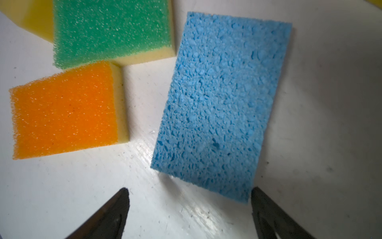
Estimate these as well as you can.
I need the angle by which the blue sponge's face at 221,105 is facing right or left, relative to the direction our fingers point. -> 15 degrees left.
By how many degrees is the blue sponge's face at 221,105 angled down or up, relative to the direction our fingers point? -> 29 degrees up.
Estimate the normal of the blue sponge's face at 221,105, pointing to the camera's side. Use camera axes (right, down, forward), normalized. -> [-0.22, -0.02, -0.98]
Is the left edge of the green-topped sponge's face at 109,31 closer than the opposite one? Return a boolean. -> False
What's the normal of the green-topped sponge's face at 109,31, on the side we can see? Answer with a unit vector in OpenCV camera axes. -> [-0.18, -0.01, -0.98]
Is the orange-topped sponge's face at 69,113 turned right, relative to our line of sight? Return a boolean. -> False
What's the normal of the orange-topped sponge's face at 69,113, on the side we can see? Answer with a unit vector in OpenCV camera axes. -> [-0.18, -0.04, -0.98]
